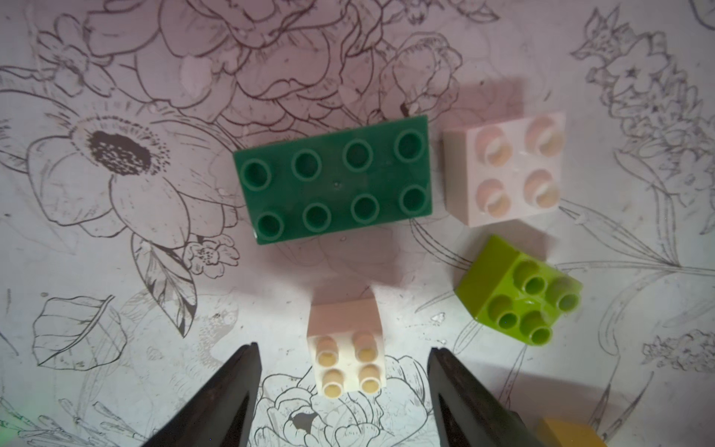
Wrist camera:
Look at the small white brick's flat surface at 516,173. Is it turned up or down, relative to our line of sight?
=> Down.
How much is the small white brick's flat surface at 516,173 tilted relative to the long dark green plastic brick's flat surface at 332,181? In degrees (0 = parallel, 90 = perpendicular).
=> 2 deg.
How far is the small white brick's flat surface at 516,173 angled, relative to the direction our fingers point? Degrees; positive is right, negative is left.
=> 1
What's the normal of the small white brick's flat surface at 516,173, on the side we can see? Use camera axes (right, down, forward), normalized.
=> x=0.06, y=0.34, z=-0.94
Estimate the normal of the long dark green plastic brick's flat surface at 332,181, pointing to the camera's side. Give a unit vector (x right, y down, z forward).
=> x=0.09, y=0.34, z=-0.94
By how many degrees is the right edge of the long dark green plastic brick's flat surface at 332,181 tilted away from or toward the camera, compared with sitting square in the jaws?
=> Away from the camera by 3 deg.
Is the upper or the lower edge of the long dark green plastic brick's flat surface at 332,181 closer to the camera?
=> The upper edge.
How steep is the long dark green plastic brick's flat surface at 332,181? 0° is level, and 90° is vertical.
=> 1 deg.
